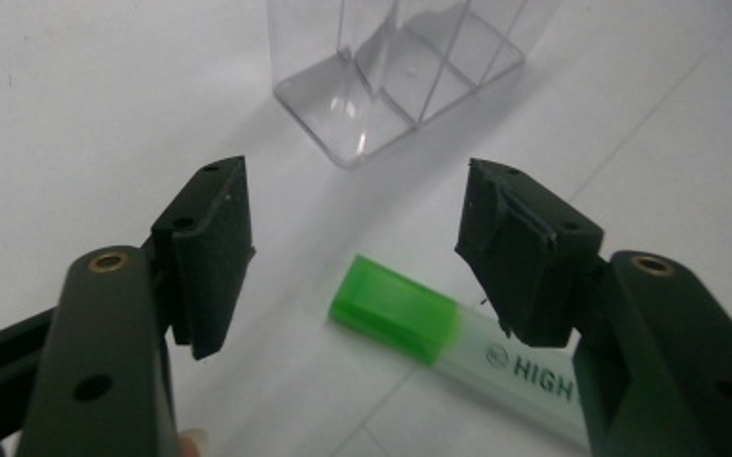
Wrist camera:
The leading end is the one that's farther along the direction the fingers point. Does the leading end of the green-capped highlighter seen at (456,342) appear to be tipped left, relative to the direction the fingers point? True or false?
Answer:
True
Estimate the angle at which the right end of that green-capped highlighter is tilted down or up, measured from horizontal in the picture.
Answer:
29 deg down
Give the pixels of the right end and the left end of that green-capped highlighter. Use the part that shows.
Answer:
(599,420) and (343,280)
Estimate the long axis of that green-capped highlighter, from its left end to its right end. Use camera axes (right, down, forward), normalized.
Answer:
(0.88, 0.46, -0.09)
